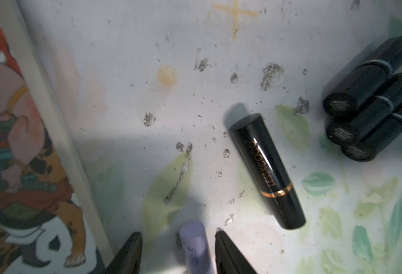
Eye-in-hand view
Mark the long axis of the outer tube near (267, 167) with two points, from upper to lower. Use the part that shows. (244, 117) and (295, 228)
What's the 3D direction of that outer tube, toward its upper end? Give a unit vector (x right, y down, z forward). [-0.48, -0.86, -0.18]
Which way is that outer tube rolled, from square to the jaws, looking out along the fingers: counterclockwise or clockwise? counterclockwise
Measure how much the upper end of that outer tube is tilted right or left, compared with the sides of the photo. 25° left
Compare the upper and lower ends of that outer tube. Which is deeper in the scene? the lower end
